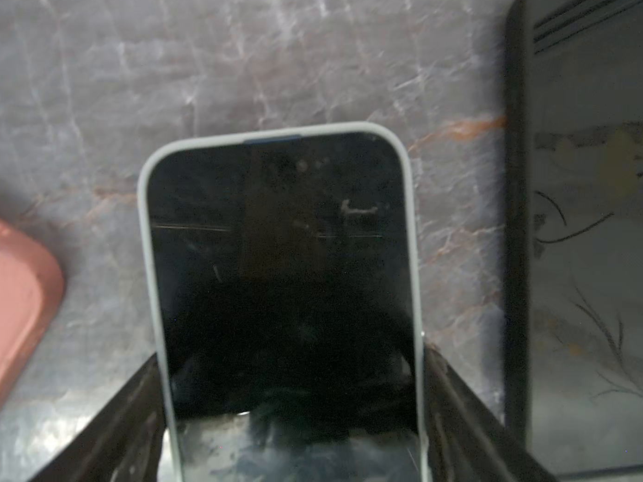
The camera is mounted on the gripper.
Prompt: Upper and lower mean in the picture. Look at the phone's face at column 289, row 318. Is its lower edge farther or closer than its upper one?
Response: Farther.

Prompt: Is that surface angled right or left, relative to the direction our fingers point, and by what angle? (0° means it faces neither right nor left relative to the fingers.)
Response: Right by 1°.

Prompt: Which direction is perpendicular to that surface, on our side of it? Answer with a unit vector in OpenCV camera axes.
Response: [0.12, 0.18, -0.98]

